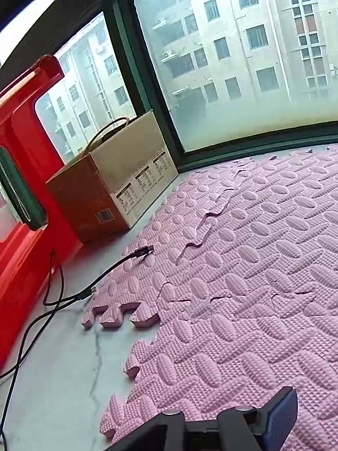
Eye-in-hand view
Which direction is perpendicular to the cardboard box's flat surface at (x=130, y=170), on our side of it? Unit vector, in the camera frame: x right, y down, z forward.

(0.74, -0.14, -0.66)

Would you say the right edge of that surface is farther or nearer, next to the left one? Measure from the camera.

farther

